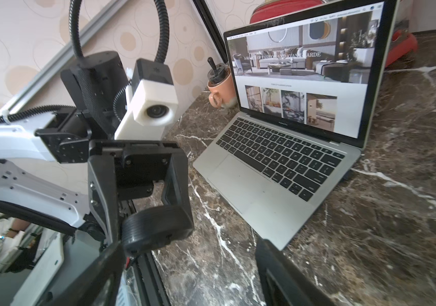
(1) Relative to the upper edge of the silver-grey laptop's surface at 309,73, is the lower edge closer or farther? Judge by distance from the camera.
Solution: farther
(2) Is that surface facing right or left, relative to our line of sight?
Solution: left
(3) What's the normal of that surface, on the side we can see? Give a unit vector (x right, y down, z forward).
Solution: [-0.77, 0.55, -0.33]
